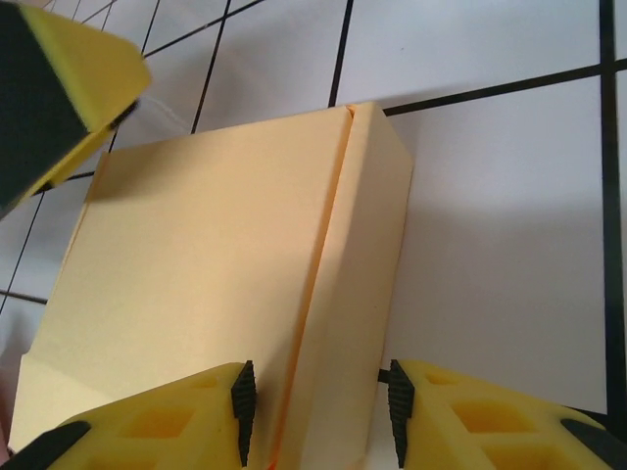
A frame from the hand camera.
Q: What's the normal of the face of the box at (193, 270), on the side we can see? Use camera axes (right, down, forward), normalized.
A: x=-0.53, y=-0.31, z=-0.79
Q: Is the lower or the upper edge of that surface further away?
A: upper
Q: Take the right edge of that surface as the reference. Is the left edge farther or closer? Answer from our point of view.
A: farther
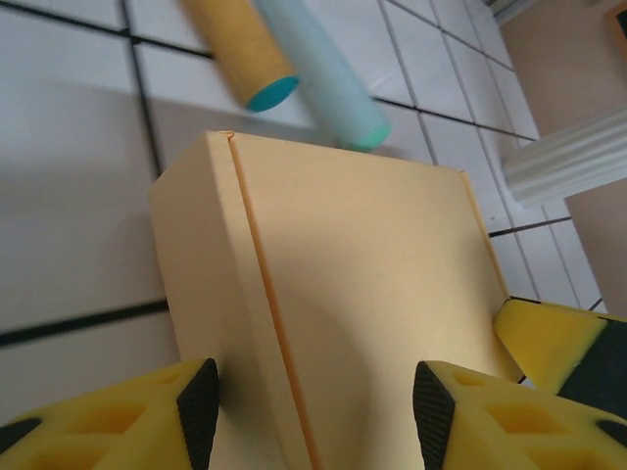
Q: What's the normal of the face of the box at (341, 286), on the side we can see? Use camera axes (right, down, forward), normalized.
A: x=0.67, y=-0.31, z=-0.67
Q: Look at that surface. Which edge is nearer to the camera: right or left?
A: left
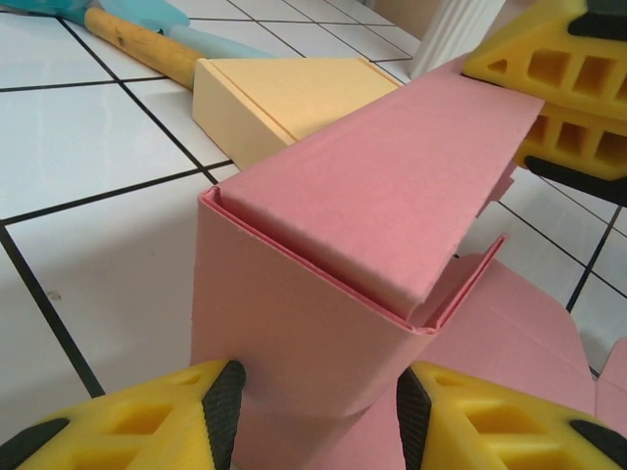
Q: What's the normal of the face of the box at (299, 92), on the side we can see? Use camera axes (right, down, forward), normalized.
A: x=0.31, y=-0.68, z=-0.67
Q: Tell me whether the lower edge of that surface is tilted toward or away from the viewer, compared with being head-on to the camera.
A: toward
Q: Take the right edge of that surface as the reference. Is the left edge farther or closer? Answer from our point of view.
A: closer
